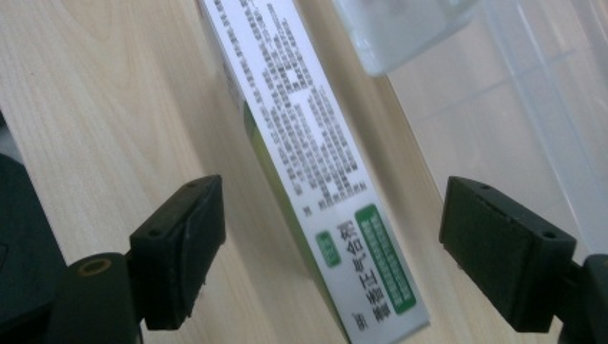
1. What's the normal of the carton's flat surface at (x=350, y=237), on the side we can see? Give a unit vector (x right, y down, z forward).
(0.17, 0.01, -0.98)
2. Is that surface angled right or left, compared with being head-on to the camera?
Right
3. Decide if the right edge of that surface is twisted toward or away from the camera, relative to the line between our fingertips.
Away
